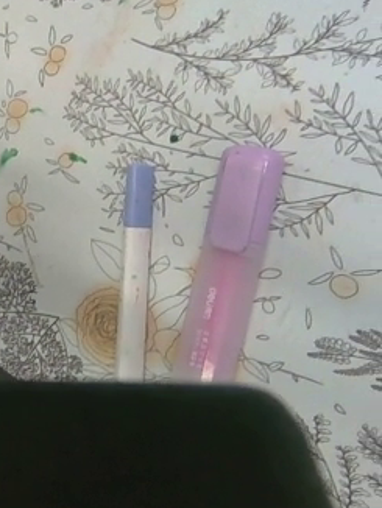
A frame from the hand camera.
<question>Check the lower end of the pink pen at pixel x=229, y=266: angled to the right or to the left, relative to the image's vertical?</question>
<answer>left</answer>
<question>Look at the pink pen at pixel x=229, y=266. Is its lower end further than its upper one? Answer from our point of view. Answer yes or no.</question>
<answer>yes</answer>
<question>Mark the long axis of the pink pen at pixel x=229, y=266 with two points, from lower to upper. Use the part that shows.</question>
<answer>x=202, y=386 and x=255, y=147</answer>
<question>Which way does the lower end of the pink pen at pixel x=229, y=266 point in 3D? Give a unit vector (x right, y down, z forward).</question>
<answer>(-0.21, 0.97, 0.14)</answer>
